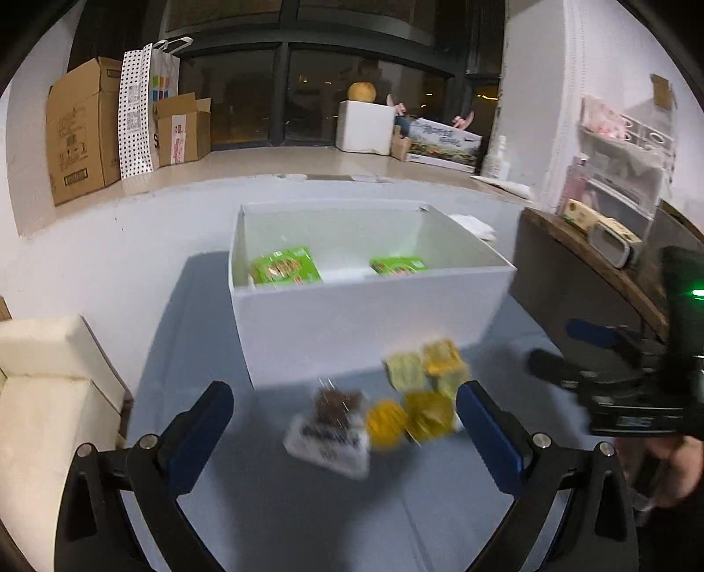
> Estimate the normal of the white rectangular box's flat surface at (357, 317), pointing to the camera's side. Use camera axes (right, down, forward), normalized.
(0.31, 0.58, -0.75)
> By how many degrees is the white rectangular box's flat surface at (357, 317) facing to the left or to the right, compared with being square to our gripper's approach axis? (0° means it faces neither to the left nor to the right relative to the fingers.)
19 degrees to the right
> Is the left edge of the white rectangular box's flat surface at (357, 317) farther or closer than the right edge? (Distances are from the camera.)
Closer
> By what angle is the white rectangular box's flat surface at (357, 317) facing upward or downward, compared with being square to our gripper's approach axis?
26 degrees downward
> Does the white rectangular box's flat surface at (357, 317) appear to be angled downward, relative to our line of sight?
Yes
